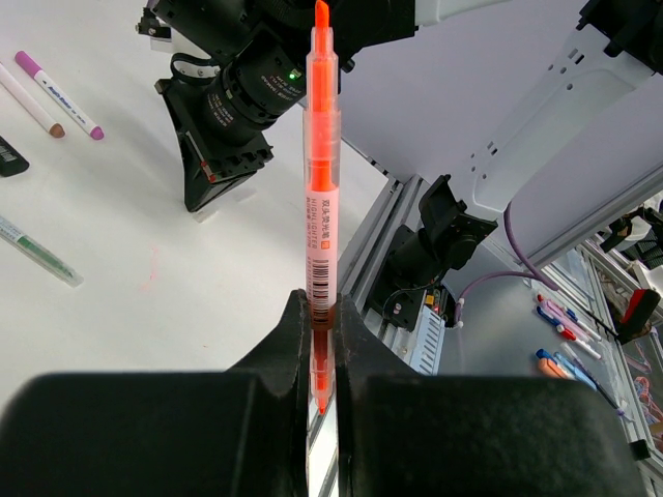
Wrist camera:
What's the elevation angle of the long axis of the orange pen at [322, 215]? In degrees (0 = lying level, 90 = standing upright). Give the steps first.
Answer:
Ends: upper [323, 0]; lower [322, 412]
Axis, lower to upper (right, down, forward): [0.01, -0.92, -0.39]
Up: [0.53, -0.59, -0.60]
Result: 52°
